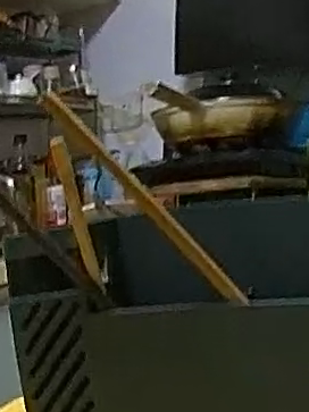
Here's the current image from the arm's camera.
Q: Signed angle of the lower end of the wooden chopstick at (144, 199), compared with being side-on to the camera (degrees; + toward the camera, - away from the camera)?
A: 3
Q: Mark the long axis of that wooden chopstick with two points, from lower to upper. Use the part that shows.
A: (245, 306) and (43, 95)
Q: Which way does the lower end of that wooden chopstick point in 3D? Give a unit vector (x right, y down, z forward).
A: x=0.68, y=0.73, z=-0.03
